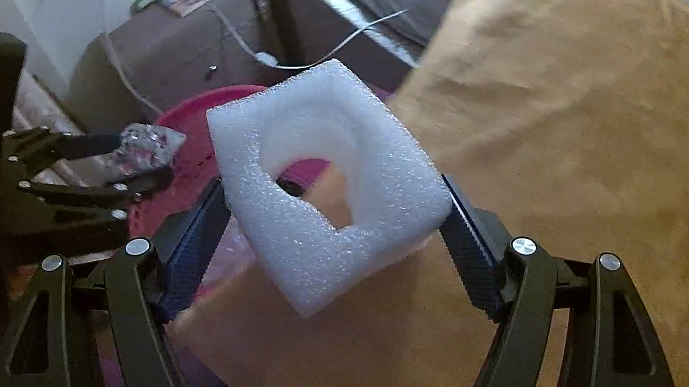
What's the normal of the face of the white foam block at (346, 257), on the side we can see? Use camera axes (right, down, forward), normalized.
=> (-0.01, -0.41, -0.91)
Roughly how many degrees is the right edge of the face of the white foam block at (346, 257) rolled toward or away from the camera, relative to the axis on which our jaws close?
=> Toward by 2 degrees.
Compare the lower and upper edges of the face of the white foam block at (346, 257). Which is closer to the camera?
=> Lower.
